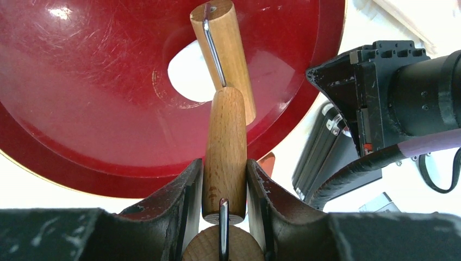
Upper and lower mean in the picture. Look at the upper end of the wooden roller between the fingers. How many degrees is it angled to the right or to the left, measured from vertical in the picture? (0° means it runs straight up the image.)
right by 2 degrees
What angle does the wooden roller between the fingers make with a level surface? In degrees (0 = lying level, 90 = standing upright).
65 degrees
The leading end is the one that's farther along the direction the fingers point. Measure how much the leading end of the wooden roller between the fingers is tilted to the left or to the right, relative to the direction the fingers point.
right by 1 degree
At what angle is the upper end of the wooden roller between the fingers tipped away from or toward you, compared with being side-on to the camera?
away by 36 degrees
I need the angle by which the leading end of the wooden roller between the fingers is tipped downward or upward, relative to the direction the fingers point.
up by 2 degrees
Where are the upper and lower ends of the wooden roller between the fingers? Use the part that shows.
229,87 and 224,224
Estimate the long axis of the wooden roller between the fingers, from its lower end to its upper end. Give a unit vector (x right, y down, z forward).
[0.02, -0.78, 0.62]
